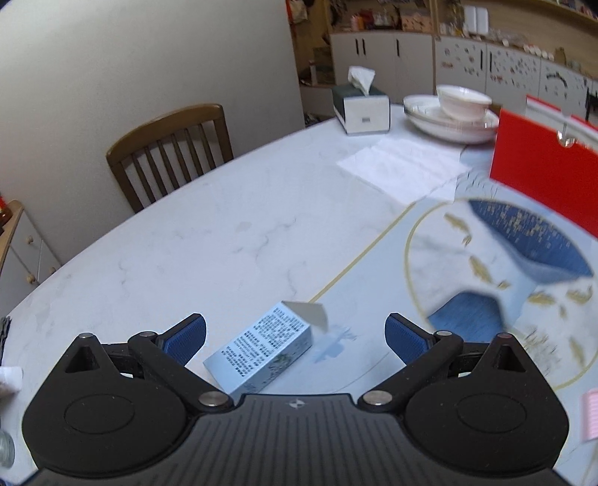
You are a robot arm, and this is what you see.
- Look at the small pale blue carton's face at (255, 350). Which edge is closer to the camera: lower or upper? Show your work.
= Normal (right, down, forward): [-0.09, -0.71, -0.70]
Result: The lower edge
